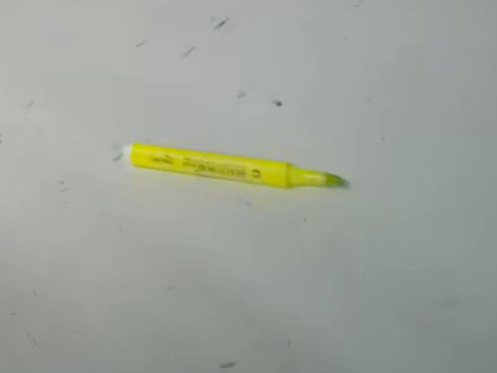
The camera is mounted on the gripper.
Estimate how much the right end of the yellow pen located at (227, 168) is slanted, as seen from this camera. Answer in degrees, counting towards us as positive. 11
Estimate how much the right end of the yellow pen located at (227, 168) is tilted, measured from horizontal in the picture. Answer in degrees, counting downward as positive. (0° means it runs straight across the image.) 8
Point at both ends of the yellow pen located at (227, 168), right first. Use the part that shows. (344, 184) and (125, 153)
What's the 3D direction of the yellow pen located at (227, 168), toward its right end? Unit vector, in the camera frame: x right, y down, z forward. [0.98, 0.11, -0.16]
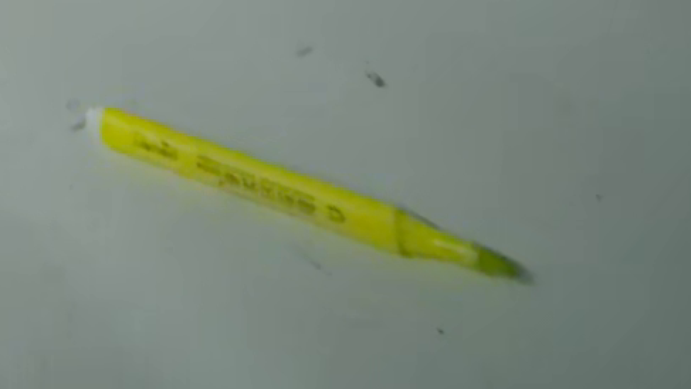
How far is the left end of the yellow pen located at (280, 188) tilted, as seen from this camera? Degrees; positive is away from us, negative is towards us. 13
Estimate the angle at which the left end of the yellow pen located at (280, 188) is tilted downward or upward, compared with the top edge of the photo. 20 degrees up.
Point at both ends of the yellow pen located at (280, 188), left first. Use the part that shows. (88, 119) and (524, 275)
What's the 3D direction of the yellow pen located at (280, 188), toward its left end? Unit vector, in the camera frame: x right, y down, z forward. [-0.96, -0.19, 0.19]
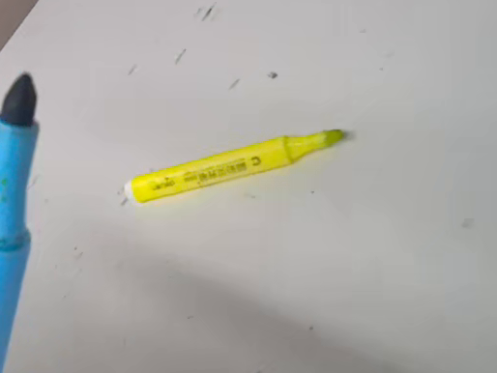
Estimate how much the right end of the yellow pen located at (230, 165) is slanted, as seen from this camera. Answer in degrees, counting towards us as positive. 19
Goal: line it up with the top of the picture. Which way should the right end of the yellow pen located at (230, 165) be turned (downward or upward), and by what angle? Turn it 15 degrees down.
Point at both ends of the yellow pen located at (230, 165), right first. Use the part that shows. (345, 134) and (128, 193)
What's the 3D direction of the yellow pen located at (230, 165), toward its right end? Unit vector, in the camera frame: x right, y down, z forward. [0.94, -0.19, -0.30]
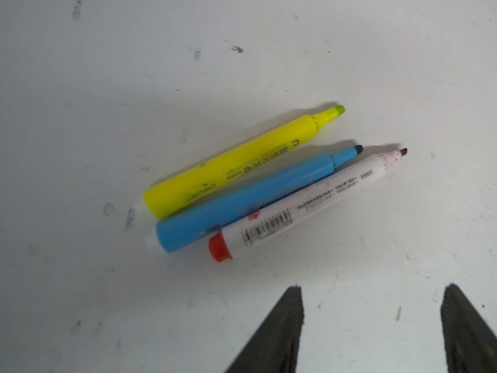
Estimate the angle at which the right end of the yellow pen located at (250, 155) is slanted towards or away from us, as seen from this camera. 6 degrees away.
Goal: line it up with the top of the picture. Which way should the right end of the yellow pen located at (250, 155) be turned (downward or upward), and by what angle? Turn it 27 degrees down.
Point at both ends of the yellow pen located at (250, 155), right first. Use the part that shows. (344, 108) and (124, 220)
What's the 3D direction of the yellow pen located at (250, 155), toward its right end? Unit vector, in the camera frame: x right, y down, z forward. [0.88, -0.48, 0.04]
